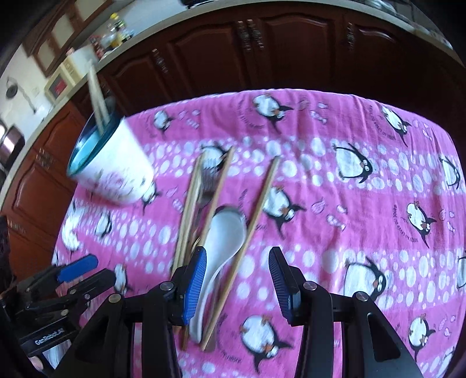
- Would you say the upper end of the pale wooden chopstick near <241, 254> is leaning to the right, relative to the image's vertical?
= Yes.
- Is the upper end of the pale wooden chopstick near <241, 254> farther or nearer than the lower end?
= Farther.
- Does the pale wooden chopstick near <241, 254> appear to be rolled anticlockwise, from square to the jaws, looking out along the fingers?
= No.
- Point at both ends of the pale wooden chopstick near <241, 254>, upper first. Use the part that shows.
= <277, 156> and <199, 349>
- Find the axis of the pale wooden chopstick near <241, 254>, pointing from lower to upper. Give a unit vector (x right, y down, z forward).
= x=0.38, y=-0.81, z=0.45
